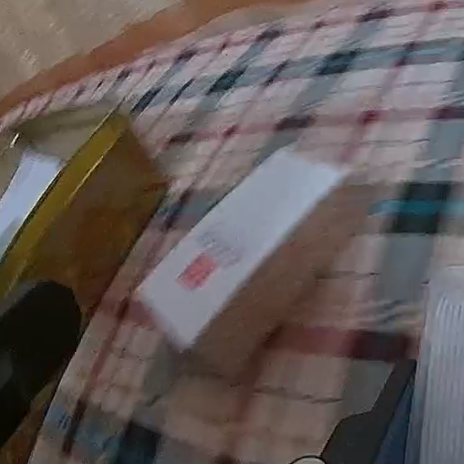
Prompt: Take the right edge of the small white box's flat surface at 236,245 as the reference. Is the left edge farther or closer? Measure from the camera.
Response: Farther

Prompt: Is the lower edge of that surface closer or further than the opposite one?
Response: Closer

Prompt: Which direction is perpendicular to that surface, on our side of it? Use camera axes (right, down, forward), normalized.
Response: [-0.49, -0.65, -0.58]

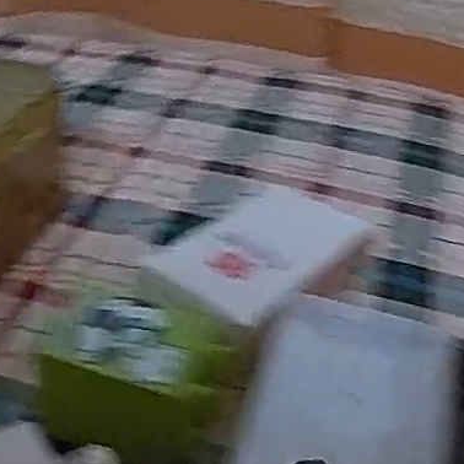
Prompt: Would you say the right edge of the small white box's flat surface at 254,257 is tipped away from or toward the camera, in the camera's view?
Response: Away

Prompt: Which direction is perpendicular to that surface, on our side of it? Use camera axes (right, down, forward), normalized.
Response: [0.12, -0.83, -0.54]

